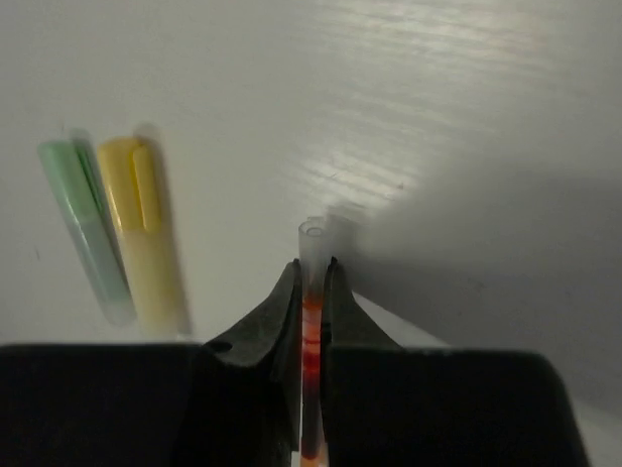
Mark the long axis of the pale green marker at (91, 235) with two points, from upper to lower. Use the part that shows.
(59, 140) and (122, 324)

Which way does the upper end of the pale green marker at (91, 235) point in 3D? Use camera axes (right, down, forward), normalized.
[-0.09, -0.90, -0.42]

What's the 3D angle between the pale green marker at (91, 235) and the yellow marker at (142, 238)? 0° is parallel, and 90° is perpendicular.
7 degrees

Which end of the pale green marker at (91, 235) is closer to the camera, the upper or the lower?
the upper end

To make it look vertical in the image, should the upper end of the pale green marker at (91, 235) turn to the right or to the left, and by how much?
turn it to the right by 19 degrees

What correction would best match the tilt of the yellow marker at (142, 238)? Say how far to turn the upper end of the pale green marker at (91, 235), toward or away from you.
turn it toward me by 7 degrees

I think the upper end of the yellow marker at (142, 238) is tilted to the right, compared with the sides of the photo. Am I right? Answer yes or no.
no

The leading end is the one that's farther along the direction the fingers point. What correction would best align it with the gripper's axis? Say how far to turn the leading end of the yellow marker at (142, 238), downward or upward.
turn it downward by 69 degrees

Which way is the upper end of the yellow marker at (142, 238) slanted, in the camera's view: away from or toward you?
toward me

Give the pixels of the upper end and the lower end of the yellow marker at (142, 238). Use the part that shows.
(119, 138) and (166, 334)

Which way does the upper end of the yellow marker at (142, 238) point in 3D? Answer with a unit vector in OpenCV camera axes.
[-0.01, -0.86, -0.50]

